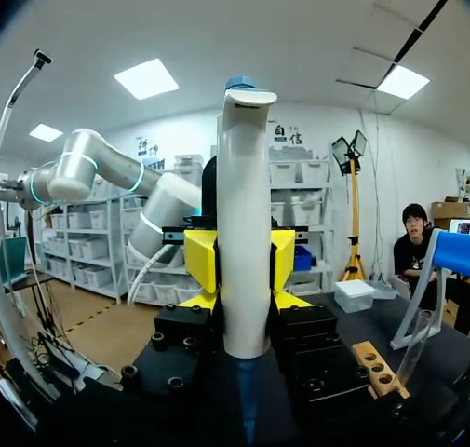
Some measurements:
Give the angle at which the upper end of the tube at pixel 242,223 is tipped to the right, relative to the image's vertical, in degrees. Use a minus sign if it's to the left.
-3
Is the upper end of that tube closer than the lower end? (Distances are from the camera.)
yes
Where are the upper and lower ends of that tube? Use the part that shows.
235,87 and 250,358
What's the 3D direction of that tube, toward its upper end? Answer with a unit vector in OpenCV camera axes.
x=-0.06, y=-0.99, z=-0.15
